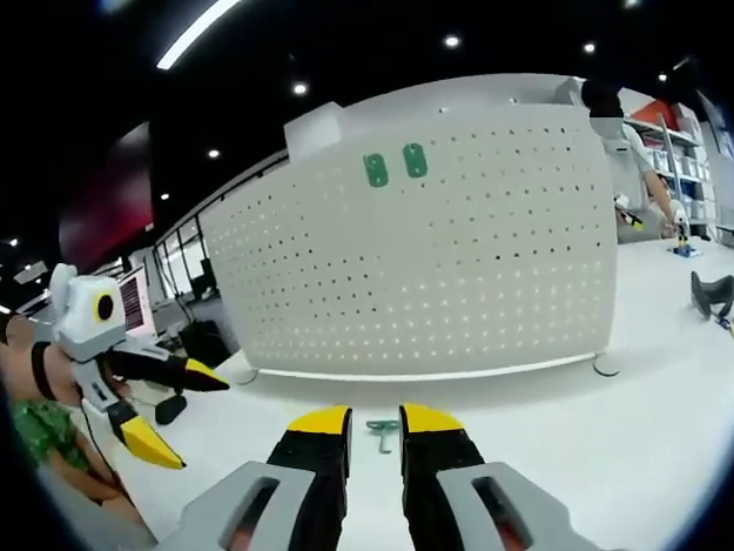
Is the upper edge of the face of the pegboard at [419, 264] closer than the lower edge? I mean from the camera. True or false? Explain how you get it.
Normal (right, down, forward): x=-0.33, y=0.27, z=-0.90
Result: true

